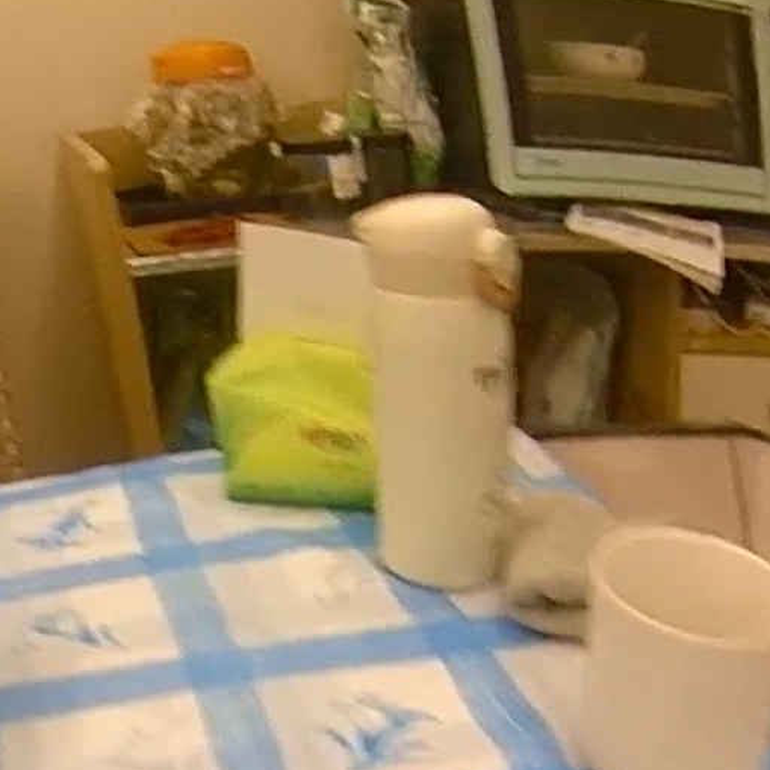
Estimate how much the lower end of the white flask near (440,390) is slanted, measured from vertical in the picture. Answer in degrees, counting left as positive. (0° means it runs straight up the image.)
-2
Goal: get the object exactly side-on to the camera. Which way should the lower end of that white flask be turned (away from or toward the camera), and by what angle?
Turn it toward the camera by 19°.
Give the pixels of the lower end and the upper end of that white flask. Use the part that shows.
(439,589) and (428,193)
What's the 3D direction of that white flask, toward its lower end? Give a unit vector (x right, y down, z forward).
[0.00, 0.95, 0.31]
